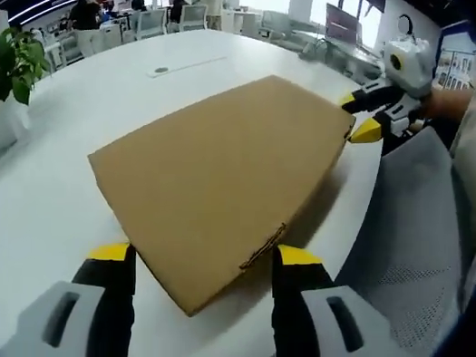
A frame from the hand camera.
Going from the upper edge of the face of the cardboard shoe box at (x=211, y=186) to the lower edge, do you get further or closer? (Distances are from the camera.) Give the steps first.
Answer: Normal (right, down, forward): x=0.14, y=-0.60, z=-0.79
Result: closer
